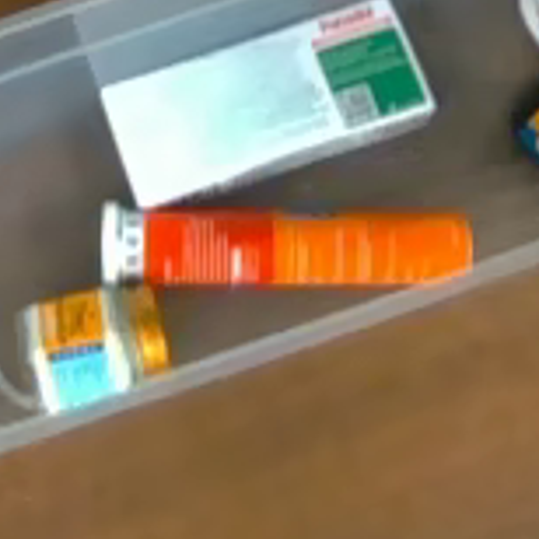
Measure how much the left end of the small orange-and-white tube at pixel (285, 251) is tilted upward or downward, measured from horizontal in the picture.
0 deg
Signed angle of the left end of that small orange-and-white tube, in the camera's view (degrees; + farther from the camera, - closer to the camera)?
-3
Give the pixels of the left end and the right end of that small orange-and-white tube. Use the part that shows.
(103, 250) and (471, 251)
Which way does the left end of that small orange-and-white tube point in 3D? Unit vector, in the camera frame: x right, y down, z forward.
x=-1.00, y=0.00, z=-0.03
